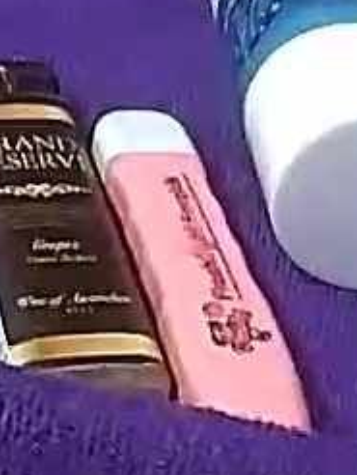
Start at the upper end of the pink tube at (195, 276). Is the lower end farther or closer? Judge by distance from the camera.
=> closer
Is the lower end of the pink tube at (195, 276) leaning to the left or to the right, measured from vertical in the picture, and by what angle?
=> 24° right
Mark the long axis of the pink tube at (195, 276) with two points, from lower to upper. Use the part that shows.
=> (266, 447) and (118, 109)
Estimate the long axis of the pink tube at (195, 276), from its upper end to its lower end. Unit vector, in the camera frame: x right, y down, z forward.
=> [0.28, 0.64, -0.72]
